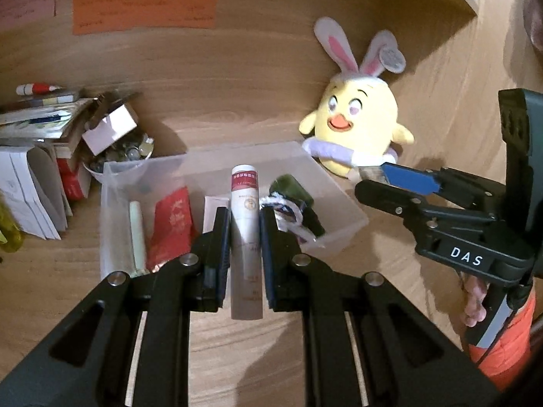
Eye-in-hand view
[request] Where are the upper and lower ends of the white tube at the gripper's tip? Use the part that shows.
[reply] (244, 164) and (247, 320)
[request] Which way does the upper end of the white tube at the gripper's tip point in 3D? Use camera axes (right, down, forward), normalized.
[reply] x=-0.06, y=-0.97, z=0.25
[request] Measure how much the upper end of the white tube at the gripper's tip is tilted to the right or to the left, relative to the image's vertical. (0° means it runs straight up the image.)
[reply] Left by 1 degree
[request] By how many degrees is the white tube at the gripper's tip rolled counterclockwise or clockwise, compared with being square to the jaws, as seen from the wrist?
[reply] CCW by 1 degree
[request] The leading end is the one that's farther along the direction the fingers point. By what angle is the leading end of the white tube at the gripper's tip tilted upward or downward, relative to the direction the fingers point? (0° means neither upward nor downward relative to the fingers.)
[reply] Up by 48 degrees
